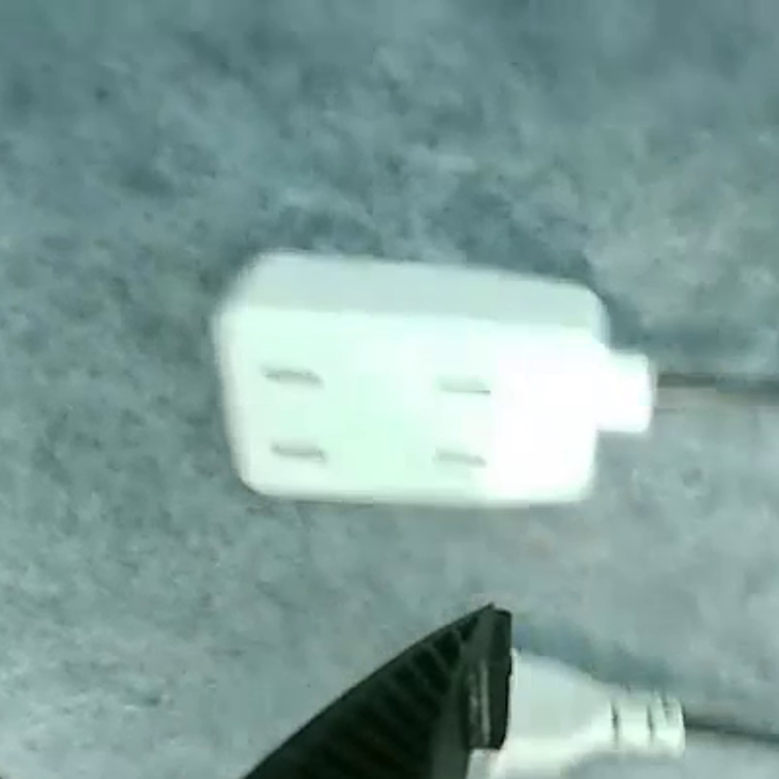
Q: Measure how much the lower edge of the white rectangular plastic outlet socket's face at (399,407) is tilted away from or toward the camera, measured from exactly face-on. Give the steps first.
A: Normal (right, down, forward): (-0.15, 0.57, -0.81)
Result: Away from the camera by 36°.
